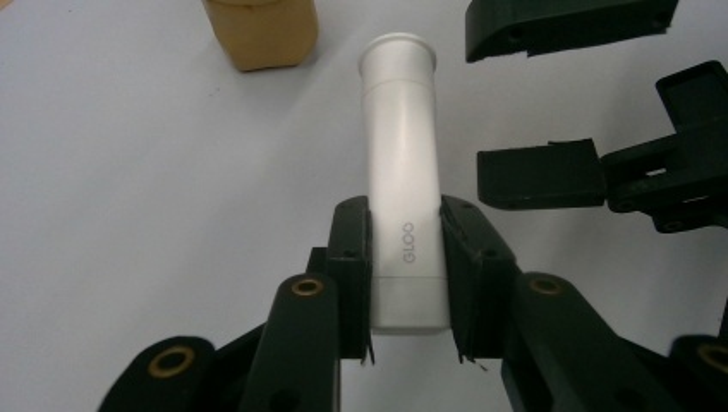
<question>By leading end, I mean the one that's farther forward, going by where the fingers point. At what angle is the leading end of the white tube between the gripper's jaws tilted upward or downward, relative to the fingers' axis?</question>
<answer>54° up</answer>
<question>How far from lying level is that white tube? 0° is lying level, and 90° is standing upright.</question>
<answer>2°</answer>
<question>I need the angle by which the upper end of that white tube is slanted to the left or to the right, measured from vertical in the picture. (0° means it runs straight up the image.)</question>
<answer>5° left</answer>
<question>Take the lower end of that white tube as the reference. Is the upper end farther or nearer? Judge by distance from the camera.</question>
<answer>farther</answer>
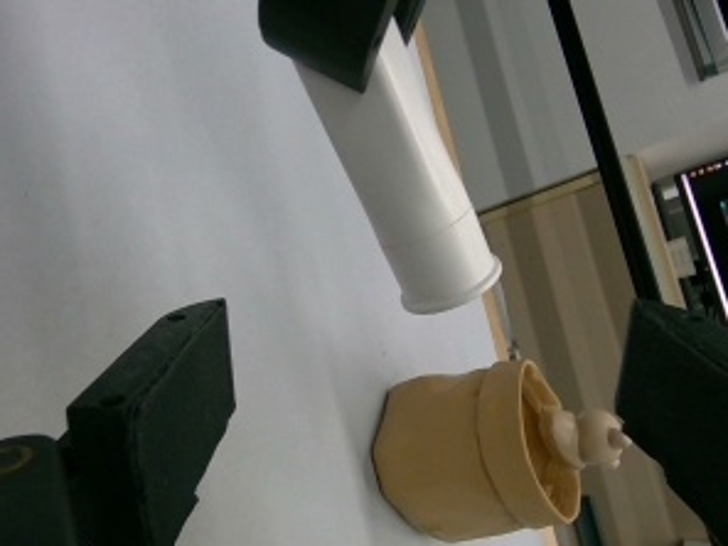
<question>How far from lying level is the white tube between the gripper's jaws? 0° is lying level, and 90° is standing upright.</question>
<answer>3°</answer>
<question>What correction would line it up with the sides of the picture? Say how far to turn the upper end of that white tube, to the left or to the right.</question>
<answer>turn it 23° right</answer>
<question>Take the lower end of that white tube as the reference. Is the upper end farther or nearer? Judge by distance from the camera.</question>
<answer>nearer</answer>
